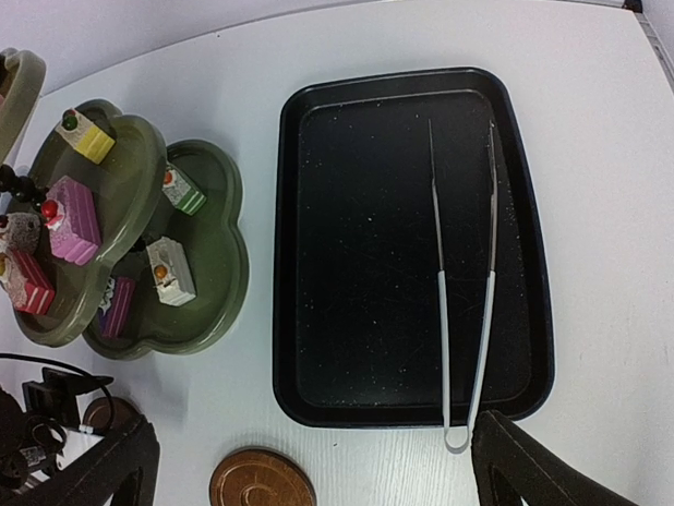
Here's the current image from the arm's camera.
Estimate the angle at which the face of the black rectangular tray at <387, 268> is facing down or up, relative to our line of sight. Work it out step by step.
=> Normal (right, down, forward): (-0.21, -0.25, -0.94)
Result: Up by 12 degrees
